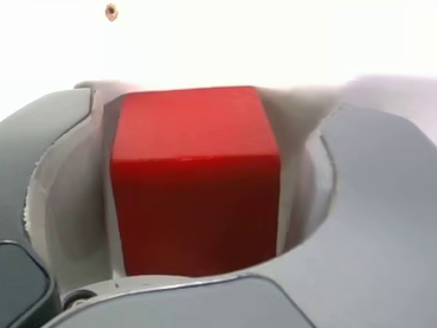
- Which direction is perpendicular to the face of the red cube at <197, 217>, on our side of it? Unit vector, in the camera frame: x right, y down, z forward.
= [0.07, 0.49, -0.87]
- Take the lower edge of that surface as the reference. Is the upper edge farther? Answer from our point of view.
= No
